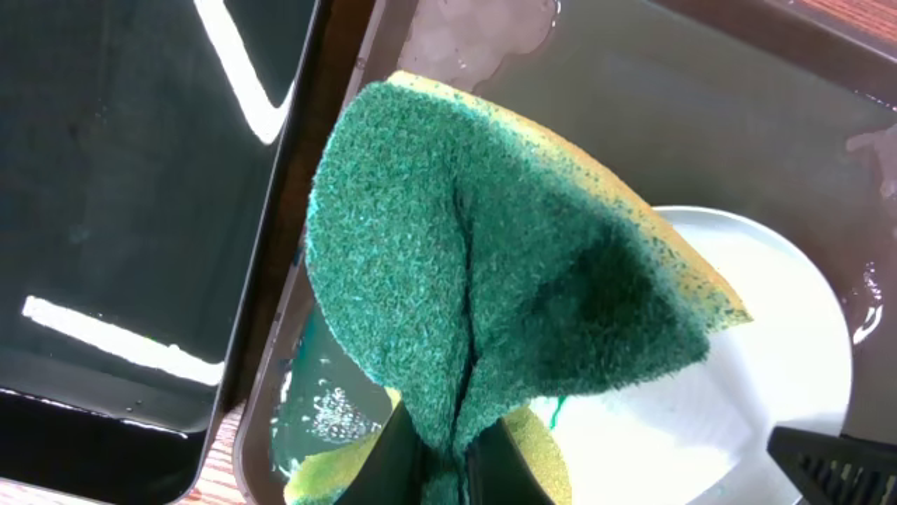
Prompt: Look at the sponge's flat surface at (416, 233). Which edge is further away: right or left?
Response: Left

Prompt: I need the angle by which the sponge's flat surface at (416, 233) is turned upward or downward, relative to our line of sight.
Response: 5 degrees up

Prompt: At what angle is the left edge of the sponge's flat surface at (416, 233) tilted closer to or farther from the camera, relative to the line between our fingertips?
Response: 7 degrees farther

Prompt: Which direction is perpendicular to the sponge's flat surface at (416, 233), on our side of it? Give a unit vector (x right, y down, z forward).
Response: (-0.11, -0.04, -0.99)

